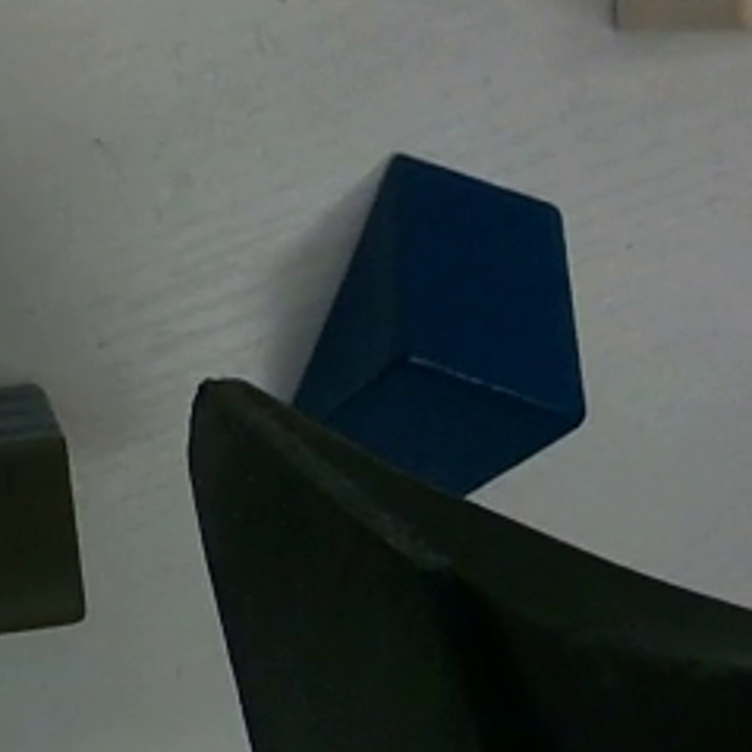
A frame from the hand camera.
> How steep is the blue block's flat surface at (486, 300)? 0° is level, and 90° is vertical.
46 degrees.
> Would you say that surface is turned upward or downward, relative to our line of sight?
Up.
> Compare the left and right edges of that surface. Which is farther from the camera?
Right.
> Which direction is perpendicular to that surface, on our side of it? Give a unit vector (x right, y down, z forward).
[0.49, -0.49, -0.72]
